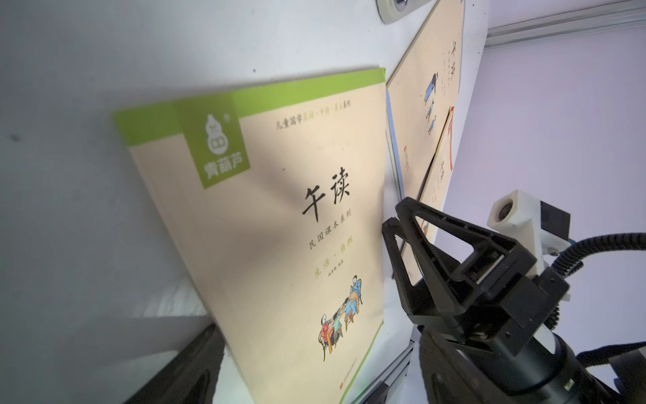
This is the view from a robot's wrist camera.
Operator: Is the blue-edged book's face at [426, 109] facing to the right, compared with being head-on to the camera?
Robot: yes
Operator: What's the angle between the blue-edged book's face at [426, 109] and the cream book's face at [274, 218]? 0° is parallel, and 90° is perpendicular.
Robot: 2 degrees
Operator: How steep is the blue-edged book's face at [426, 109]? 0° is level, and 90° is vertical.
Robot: 2 degrees
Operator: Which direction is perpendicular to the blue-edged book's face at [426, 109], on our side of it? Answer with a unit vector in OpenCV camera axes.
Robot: x=0.80, y=0.20, z=-0.56
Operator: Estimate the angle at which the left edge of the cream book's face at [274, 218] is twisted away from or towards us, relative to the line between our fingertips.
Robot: 51 degrees towards us
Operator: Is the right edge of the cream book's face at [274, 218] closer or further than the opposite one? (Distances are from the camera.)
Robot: further
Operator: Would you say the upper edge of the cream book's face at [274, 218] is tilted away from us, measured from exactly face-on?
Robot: no
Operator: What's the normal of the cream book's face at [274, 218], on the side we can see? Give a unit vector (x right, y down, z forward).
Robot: x=0.79, y=0.20, z=-0.58
